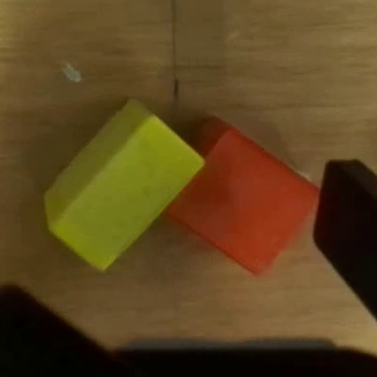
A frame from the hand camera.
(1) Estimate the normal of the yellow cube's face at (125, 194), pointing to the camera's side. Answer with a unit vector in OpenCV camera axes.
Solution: x=0.27, y=0.24, z=-0.93
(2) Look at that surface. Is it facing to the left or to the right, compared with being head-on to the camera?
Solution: right
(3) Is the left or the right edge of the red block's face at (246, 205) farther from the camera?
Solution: right
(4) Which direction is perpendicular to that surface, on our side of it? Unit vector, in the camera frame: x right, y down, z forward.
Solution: x=0.23, y=0.27, z=-0.93
